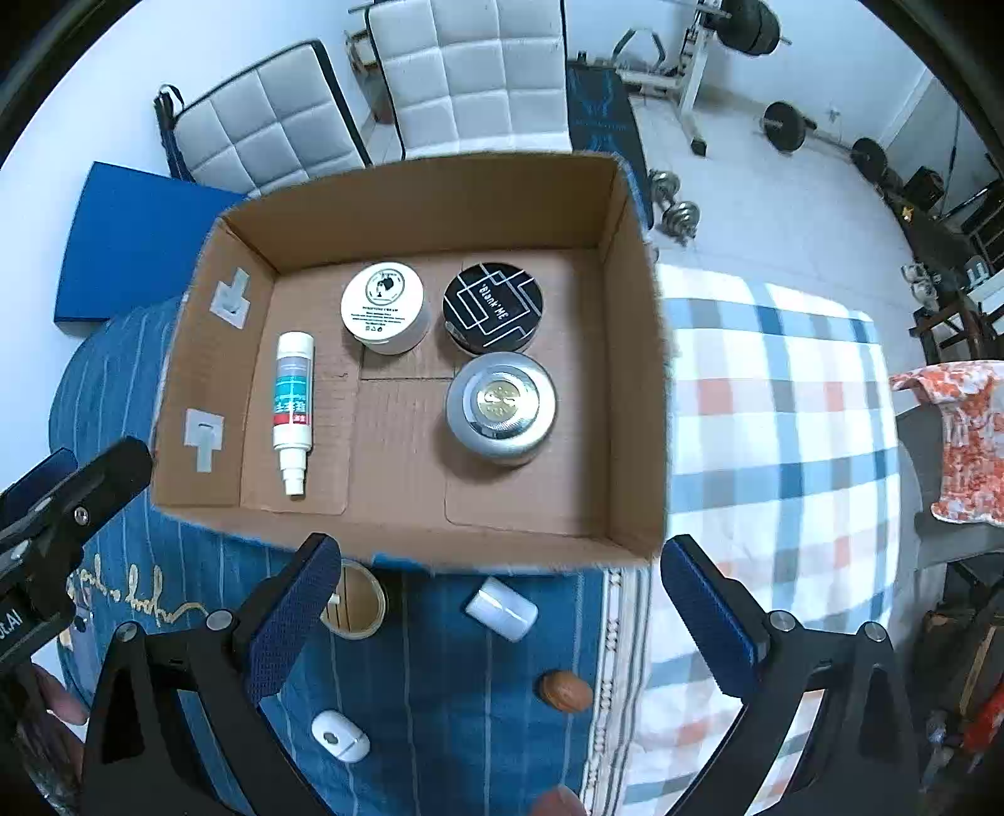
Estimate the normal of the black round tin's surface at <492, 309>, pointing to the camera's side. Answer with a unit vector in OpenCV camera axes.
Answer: x=-0.03, y=-0.24, z=-0.97
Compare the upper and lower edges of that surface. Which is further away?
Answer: the upper edge
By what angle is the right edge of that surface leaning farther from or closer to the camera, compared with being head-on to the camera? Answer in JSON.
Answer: {"direction": "closer", "degrees": 3}
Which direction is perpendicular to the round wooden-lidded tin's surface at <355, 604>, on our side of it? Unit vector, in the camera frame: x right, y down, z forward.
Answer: x=-0.09, y=-0.26, z=-0.96
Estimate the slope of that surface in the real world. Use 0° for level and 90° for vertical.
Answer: 2 degrees
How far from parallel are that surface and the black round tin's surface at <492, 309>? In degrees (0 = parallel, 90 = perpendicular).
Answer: 4 degrees
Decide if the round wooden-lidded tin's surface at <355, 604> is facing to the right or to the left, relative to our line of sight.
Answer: left
